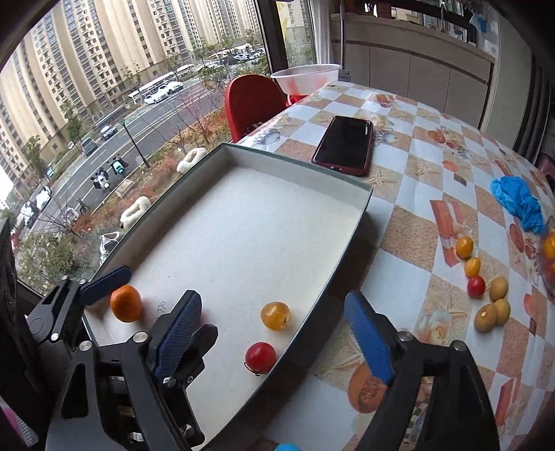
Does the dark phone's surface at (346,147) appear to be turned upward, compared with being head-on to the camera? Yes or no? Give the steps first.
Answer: Normal (right, down, forward): x=-0.15, y=-0.59, z=-0.79
Result: Yes
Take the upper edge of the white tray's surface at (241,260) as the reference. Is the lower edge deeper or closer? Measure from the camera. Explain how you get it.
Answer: Normal (right, down, forward): x=-0.12, y=-0.60, z=-0.79
Result: Closer
